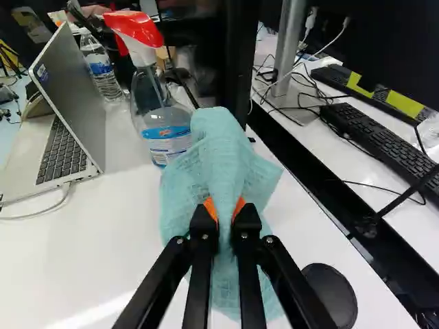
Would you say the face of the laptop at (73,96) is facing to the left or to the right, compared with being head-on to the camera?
Right.
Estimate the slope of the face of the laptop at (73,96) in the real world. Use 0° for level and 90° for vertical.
82 degrees.
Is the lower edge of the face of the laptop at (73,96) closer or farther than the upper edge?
Closer.
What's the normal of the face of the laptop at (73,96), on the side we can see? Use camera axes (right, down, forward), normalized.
x=0.92, y=-0.22, z=0.32
